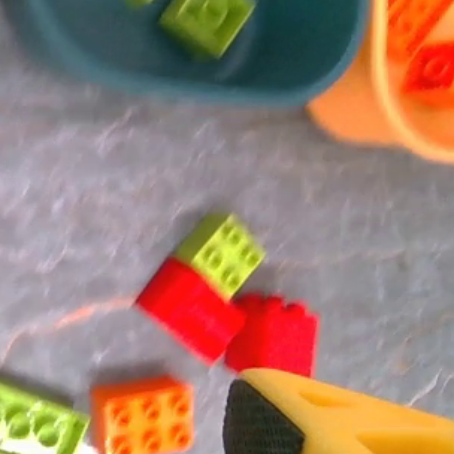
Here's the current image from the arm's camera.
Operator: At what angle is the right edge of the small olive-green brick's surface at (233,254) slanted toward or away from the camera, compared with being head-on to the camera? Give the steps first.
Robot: Normal (right, down, forward): (0.57, 0.09, -0.82)
Result: 35 deg away
